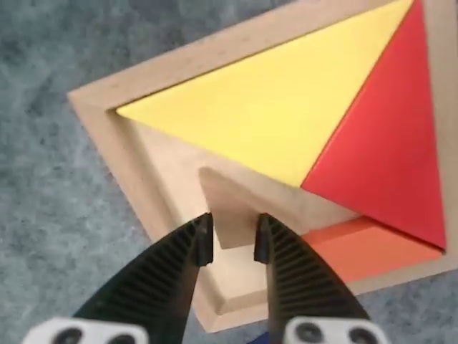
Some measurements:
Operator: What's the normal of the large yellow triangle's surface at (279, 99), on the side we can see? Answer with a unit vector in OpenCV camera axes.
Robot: [0.04, 0.41, -0.91]
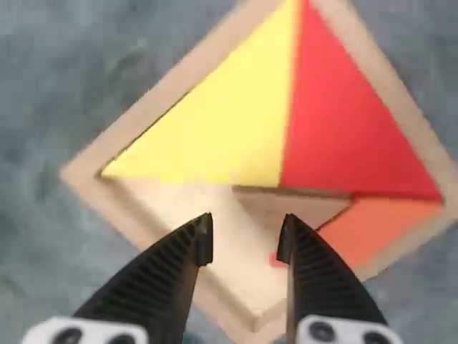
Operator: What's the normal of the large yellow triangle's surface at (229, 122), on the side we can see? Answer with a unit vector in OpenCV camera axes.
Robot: [0.03, 0.28, -0.96]
